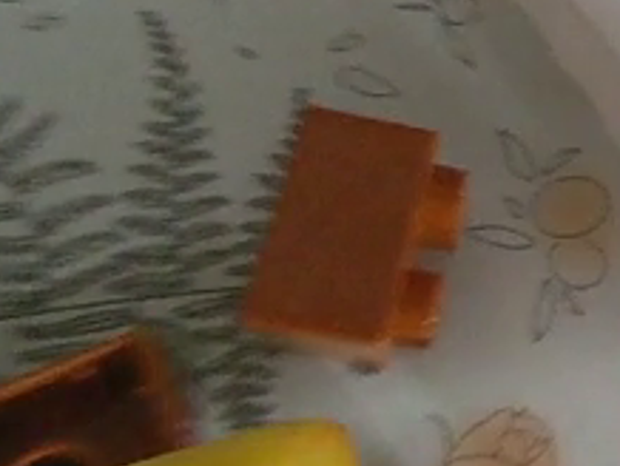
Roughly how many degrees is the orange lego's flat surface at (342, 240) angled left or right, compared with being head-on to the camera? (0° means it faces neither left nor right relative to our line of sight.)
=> 5 degrees left.
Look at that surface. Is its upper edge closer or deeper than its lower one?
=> Deeper.
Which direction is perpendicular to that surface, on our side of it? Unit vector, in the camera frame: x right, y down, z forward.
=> (-0.12, -0.20, -0.97)
